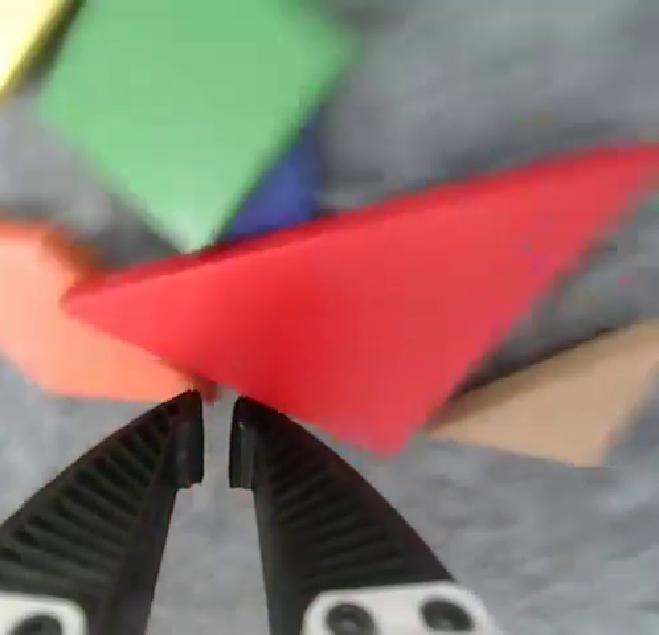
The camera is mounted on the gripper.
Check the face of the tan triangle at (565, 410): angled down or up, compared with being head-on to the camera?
down

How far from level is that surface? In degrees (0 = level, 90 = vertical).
2 deg

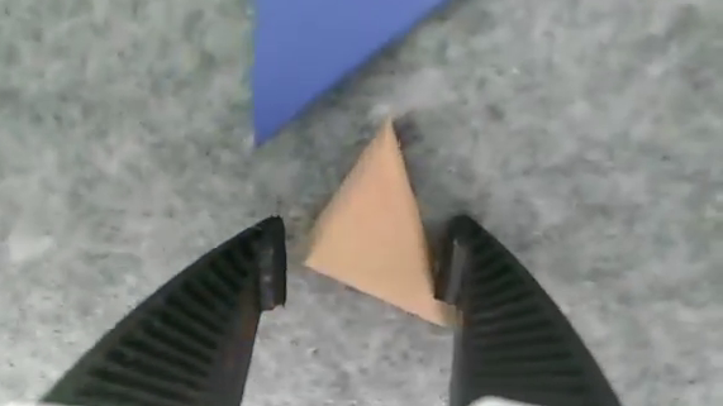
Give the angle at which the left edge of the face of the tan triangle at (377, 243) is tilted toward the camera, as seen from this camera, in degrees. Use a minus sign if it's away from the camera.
0

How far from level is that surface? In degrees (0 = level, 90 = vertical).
2 deg

